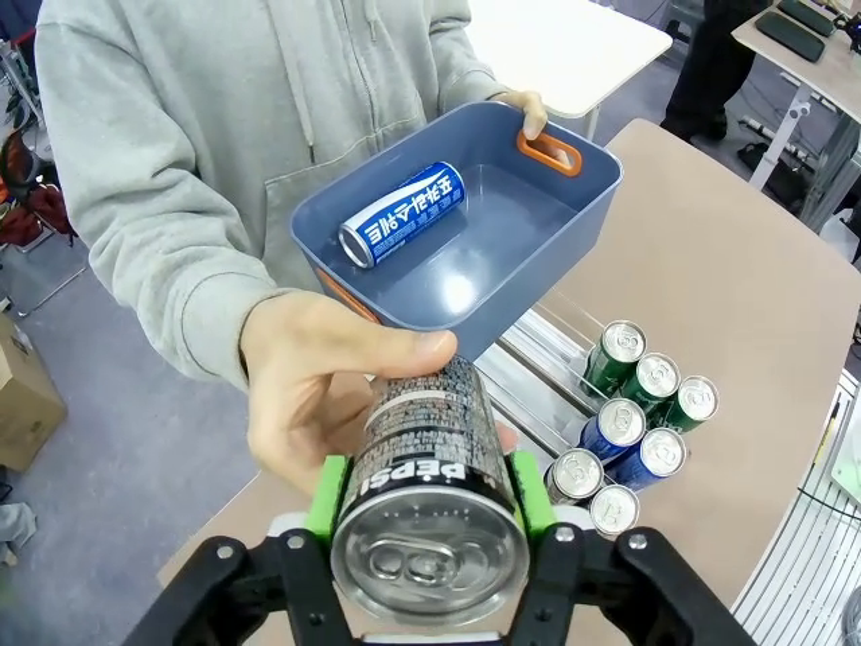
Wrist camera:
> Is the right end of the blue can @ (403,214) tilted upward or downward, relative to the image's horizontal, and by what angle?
34 degrees upward
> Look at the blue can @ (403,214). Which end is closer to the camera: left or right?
the left end
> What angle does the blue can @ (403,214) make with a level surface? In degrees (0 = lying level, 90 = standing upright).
5 degrees
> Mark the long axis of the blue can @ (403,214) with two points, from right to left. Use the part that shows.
(460,176) and (346,253)
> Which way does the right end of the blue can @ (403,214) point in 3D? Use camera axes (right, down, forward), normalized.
[0.71, -0.59, 0.38]
